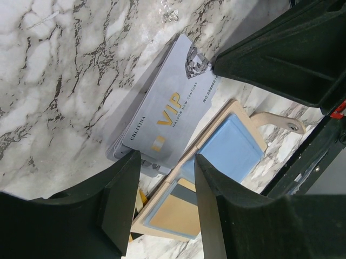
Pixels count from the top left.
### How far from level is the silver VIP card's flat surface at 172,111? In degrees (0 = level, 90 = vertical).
2 degrees

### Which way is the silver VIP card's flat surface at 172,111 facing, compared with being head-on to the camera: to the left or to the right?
to the right

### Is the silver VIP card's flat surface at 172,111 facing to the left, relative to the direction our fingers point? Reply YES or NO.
NO

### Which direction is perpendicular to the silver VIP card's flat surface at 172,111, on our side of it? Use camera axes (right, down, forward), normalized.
x=0.50, y=0.40, z=-0.77

